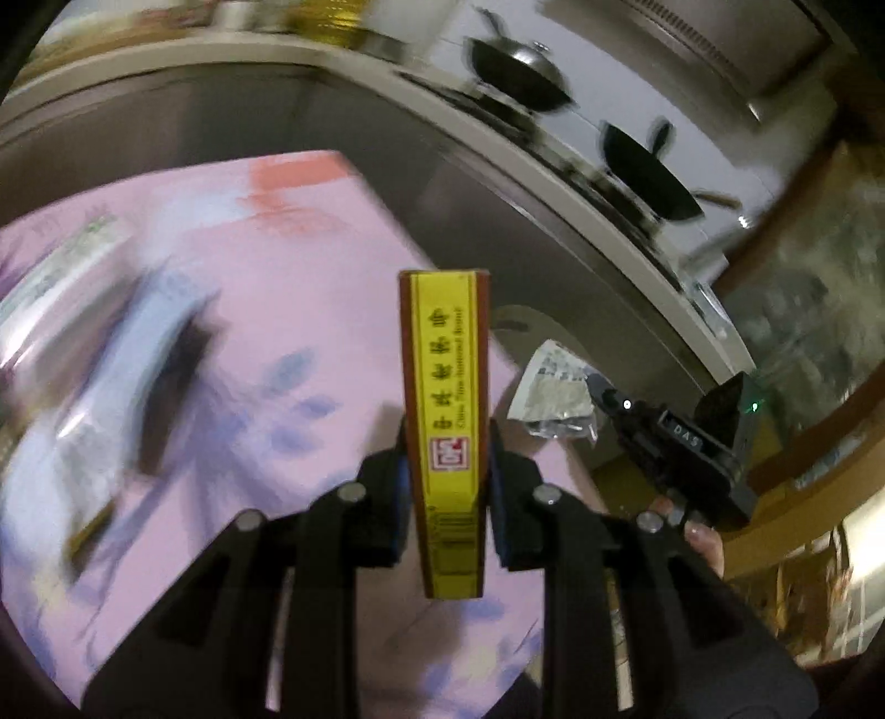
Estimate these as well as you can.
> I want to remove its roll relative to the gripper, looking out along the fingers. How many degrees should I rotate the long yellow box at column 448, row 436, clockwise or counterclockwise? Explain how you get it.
Ends: upper column 445, row 269; lower column 452, row 600
Axis, lower to upper (right, down, forward): x=-0.02, y=-0.97, z=-0.25
Fingers: x=0.00, y=-0.28, z=0.96
Result: Turn it 2 deg CW.
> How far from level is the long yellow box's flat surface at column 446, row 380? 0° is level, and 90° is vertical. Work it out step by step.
Normal (right, down, forward): x=-0.04, y=0.27, z=-0.96
Up: x=0.48, y=-0.52, z=-0.70
Result: 59 deg.
